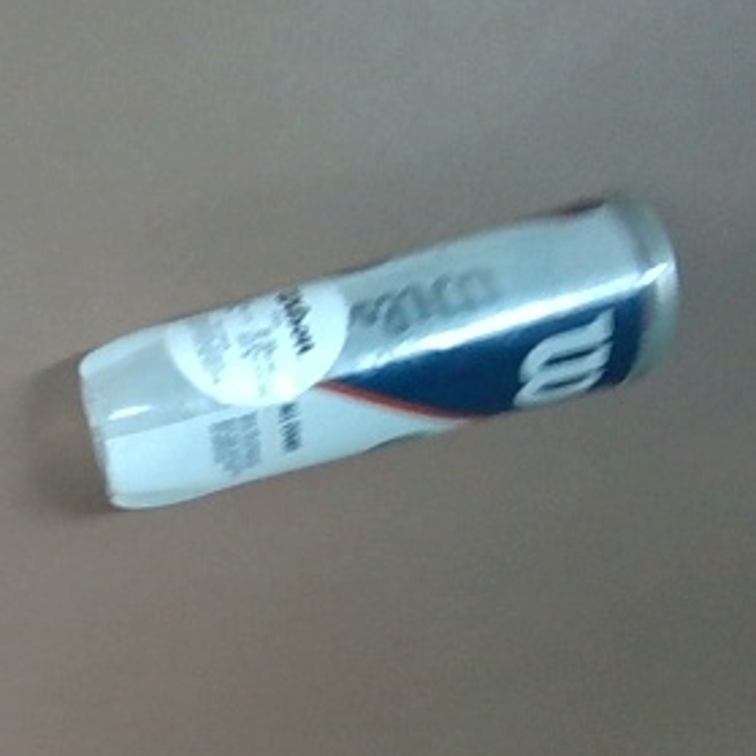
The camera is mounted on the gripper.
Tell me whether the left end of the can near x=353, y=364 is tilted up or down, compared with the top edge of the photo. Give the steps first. Ends: left x=92, y=437; right x=679, y=273
Result: Down.
